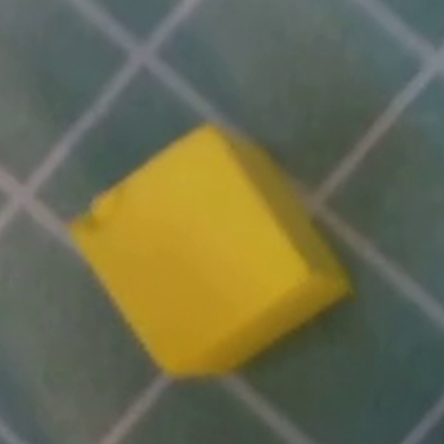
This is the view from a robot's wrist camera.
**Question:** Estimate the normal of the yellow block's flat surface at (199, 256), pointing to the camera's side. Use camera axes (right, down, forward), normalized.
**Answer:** (-0.28, -0.12, -0.95)

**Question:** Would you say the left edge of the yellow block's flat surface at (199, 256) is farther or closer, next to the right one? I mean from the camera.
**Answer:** farther

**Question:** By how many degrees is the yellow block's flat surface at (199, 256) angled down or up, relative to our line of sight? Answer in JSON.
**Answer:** {"direction": "up", "degrees": 6}

